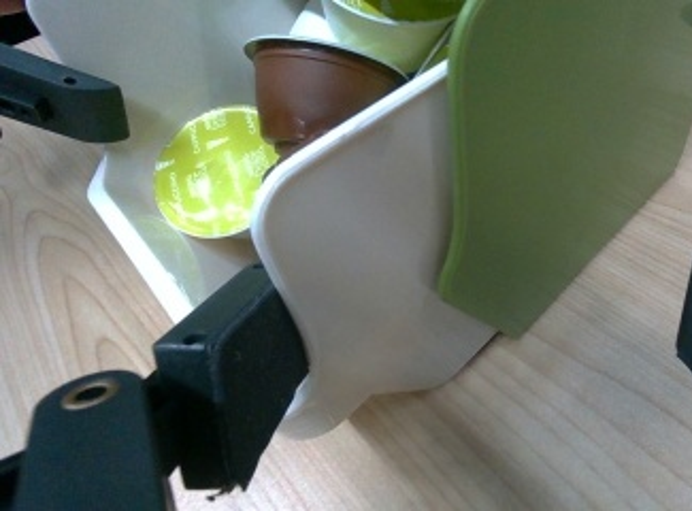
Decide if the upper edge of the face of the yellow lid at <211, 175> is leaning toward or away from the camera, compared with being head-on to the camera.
Away

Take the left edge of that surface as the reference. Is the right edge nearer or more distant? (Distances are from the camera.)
Nearer

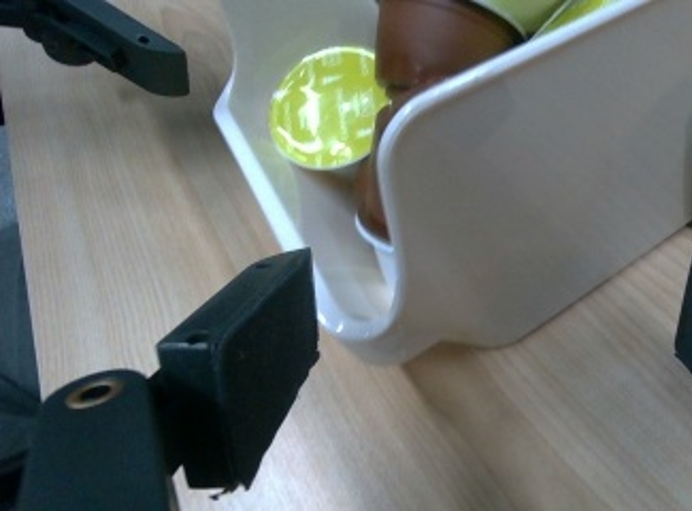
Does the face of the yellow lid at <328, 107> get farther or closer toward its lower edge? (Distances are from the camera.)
Closer

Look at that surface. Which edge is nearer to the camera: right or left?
Right

